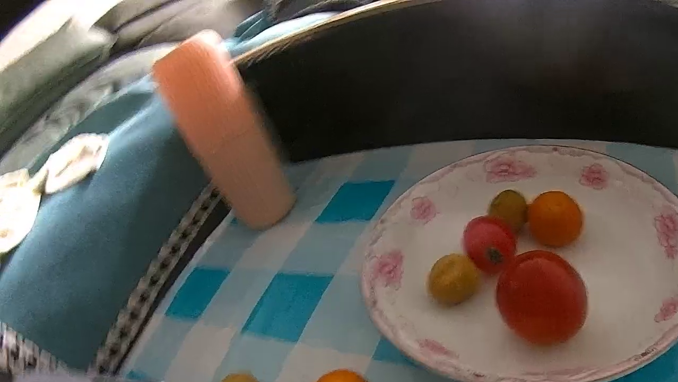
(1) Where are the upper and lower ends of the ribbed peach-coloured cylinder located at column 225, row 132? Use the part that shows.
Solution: column 178, row 45 and column 276, row 222
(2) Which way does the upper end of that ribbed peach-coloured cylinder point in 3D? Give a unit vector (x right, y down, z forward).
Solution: [-0.36, -0.81, -0.47]
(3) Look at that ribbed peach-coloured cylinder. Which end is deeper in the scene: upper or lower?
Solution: Lower.
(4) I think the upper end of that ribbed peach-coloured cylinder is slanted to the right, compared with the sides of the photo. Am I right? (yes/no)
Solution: No.
